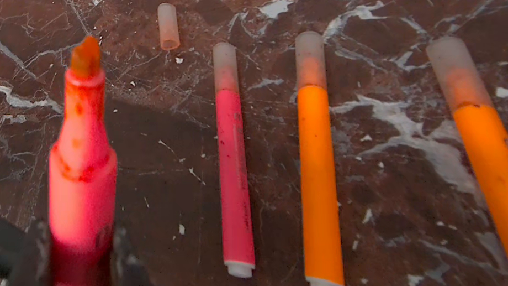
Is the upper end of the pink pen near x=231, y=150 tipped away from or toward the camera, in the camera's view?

Away from the camera.

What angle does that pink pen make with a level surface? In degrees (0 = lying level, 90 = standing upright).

0 deg.

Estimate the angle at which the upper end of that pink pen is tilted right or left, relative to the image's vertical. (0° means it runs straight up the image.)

4 deg left.

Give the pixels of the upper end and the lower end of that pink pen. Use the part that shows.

x=223, y=42 and x=239, y=277

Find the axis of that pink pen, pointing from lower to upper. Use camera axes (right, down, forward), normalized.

[-0.04, -0.94, 0.34]

